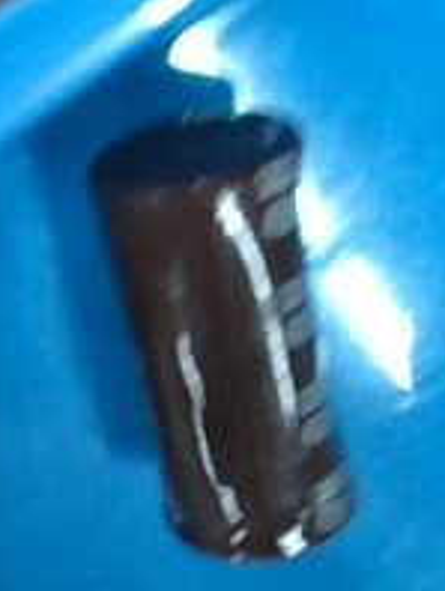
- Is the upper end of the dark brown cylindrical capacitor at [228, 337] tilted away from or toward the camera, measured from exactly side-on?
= Toward.
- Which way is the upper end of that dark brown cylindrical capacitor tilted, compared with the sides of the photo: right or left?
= Left.
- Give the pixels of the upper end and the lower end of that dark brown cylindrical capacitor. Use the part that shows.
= [184, 119] and [272, 559]
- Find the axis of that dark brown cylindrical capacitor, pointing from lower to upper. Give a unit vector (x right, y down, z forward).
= x=-0.17, y=-0.87, z=-0.46
